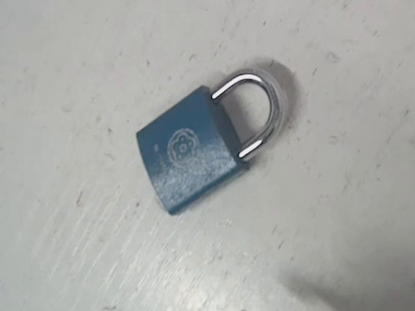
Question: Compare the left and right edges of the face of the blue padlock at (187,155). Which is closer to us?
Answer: Right

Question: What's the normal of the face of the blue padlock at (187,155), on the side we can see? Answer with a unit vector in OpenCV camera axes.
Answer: (-0.45, -0.06, -0.89)

